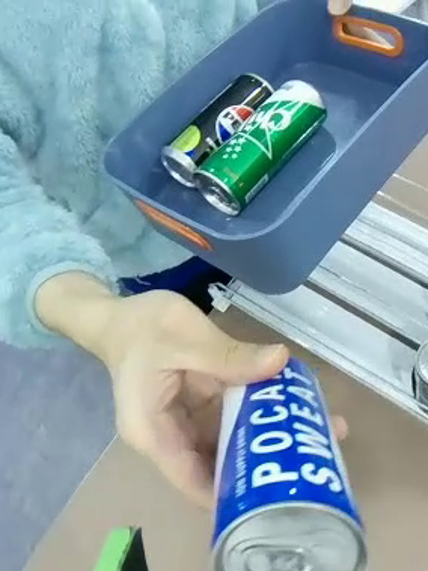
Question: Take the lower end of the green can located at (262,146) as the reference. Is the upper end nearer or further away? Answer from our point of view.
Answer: Further away.

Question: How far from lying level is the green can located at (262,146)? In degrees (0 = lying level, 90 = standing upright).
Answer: 1°.

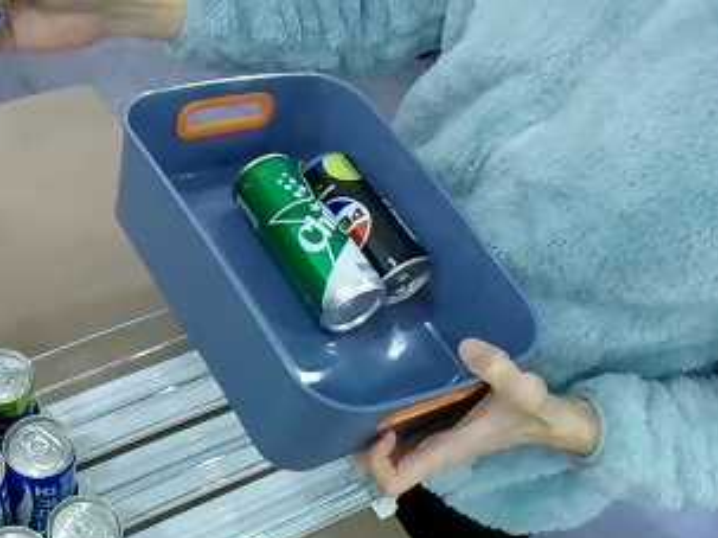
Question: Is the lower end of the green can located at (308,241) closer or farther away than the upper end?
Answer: Closer.

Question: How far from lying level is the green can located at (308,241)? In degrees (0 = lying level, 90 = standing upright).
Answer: 3°.

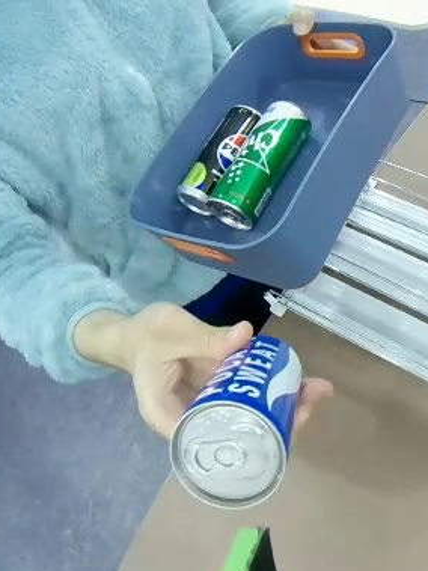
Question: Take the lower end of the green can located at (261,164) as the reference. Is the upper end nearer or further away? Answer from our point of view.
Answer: Further away.

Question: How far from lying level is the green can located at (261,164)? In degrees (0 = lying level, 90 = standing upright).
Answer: 3°.

